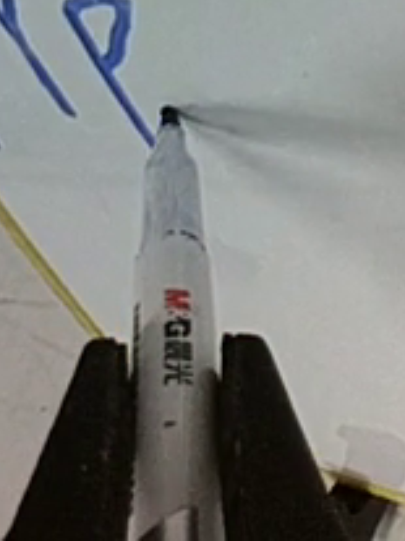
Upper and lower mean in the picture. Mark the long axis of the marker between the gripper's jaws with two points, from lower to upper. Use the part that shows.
(179, 540) and (168, 108)
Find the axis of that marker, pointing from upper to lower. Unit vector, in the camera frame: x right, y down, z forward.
x=0.04, y=0.64, z=-0.77
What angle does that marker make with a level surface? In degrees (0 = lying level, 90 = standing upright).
27 degrees
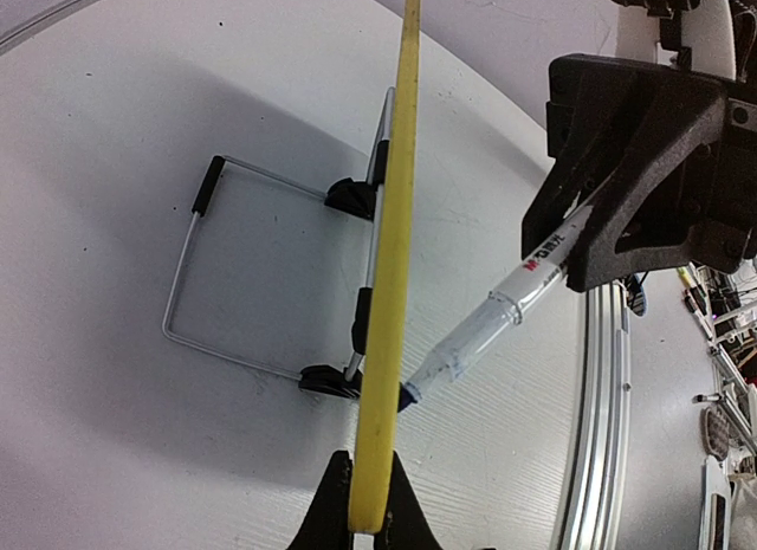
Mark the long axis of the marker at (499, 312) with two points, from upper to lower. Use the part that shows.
(594, 209) and (397, 407)
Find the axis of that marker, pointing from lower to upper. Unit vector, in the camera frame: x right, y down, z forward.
x=0.75, y=-0.60, z=0.28
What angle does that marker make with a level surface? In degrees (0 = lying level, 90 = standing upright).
22 degrees
